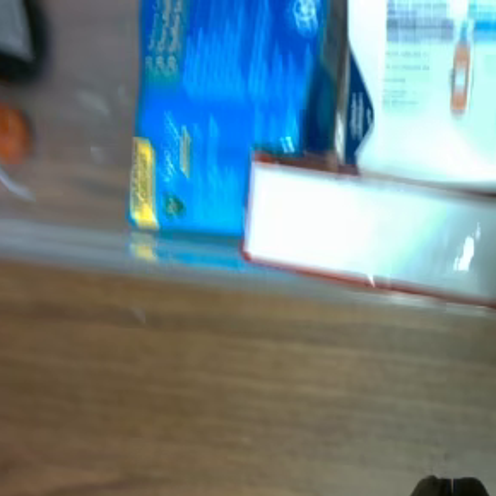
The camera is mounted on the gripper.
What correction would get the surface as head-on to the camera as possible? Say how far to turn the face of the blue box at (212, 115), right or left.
Turn it right by 30 degrees
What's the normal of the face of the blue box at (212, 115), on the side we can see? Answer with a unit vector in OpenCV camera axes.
x=-0.45, y=0.02, z=-0.89
